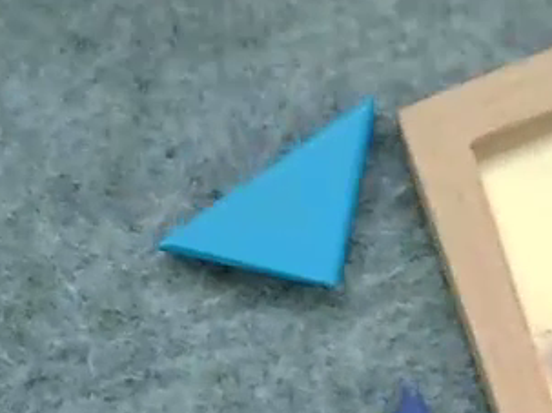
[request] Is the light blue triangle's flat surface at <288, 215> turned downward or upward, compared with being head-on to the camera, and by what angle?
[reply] 6 degrees upward
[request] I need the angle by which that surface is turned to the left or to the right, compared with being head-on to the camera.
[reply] 3 degrees to the left
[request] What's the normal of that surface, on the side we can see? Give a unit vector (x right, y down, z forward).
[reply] x=-0.08, y=-0.12, z=-0.99
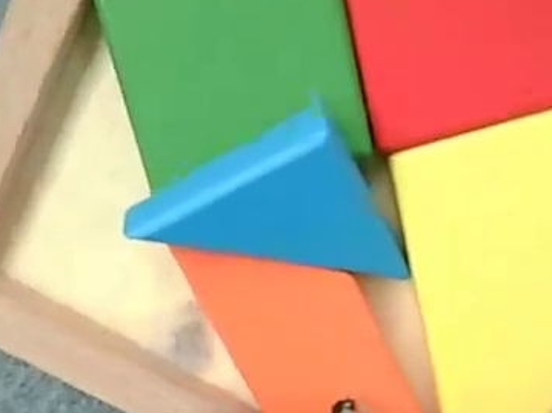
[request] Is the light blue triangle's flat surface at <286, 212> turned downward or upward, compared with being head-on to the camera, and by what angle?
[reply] 38 degrees downward
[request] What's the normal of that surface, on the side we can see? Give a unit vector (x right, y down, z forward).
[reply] x=0.11, y=0.61, z=-0.78
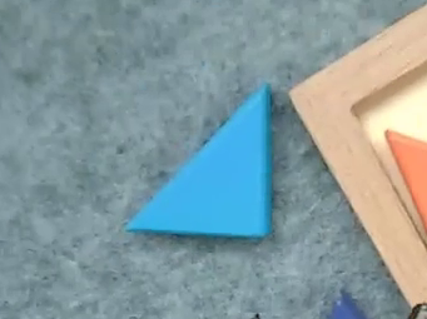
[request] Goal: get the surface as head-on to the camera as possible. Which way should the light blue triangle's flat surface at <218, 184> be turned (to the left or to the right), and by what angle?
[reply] Turn it 11 degrees to the right
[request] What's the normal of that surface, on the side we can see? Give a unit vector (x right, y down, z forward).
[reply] x=-0.19, y=0.14, z=-0.97
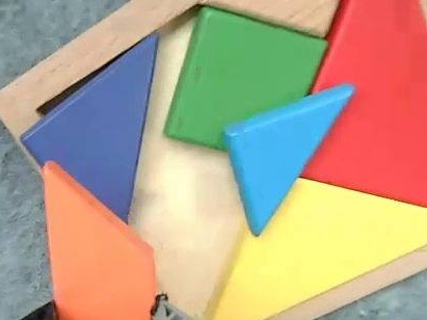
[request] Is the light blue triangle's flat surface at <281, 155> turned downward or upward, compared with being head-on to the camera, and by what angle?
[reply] 18 degrees downward
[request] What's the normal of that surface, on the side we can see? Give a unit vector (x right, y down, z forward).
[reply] x=0.22, y=0.29, z=-0.93
